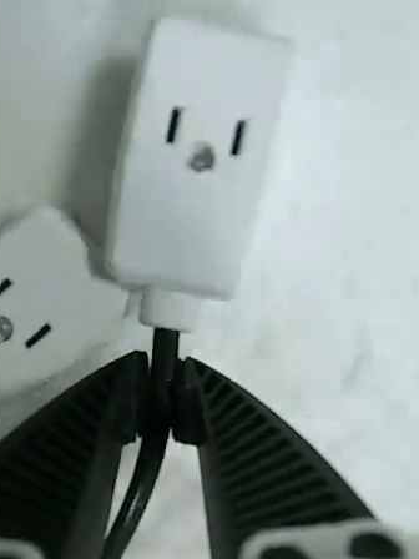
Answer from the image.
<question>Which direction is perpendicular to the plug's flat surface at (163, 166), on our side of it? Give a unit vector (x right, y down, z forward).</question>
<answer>[-0.01, 0.18, -0.98]</answer>
